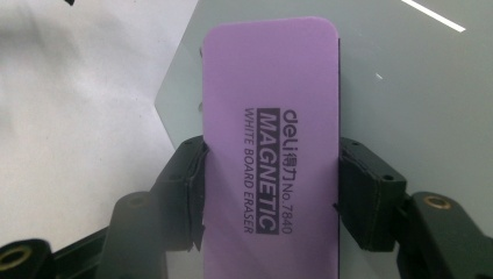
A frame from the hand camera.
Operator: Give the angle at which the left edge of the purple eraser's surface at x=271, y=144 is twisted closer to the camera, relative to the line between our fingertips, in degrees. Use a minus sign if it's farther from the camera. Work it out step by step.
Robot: Normal (right, down, forward): x=-0.19, y=-0.03, z=-0.98
Line between the fingertips: x=1.00, y=0.01, z=0.01
Result: -11
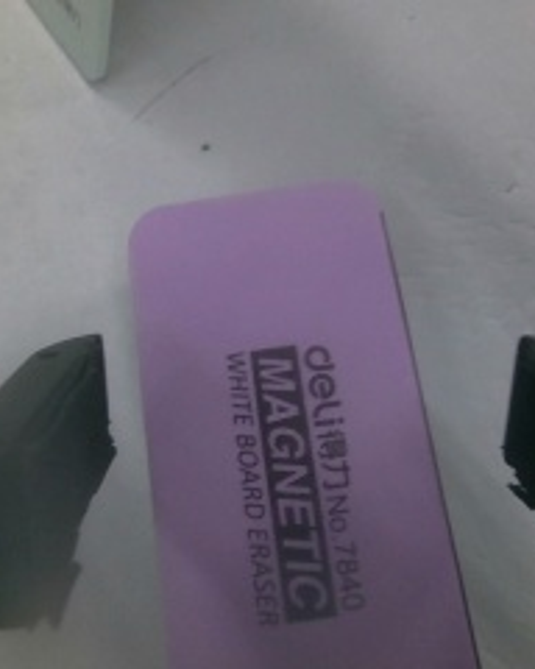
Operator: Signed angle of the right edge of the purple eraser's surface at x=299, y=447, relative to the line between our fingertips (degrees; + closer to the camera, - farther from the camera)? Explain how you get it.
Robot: Normal (right, down, forward): x=-0.02, y=-0.26, z=-0.97
Line between the fingertips: x=1.00, y=0.01, z=0.03
Result: 3
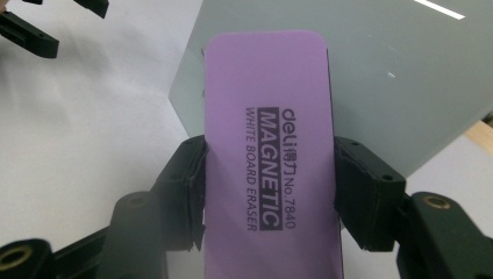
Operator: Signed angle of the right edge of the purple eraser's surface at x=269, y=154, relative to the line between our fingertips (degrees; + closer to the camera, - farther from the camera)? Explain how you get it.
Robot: Normal (right, down, forward): x=-0.07, y=-0.14, z=-0.99
Line between the fingertips: x=1.00, y=0.01, z=0.01
Result: 4
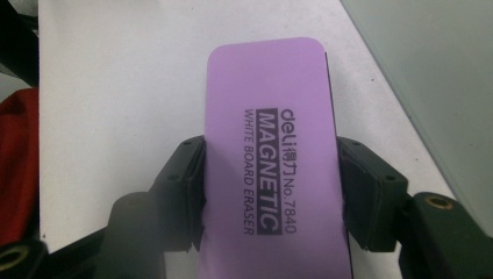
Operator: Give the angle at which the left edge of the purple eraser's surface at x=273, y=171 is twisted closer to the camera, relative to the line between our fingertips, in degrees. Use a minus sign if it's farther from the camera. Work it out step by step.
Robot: Normal (right, down, forward): x=-0.15, y=-0.31, z=-0.94
Line between the fingertips: x=1.00, y=0.01, z=0.01
Result: -9
